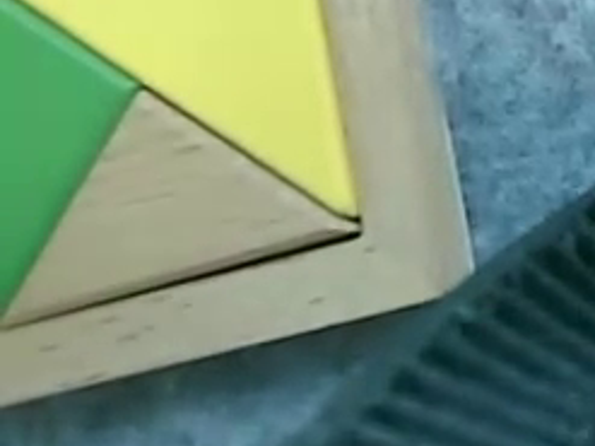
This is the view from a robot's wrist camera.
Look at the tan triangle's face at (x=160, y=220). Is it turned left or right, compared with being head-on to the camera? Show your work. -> Normal (right, down, forward): [-0.49, 0.10, -0.86]
Result: left
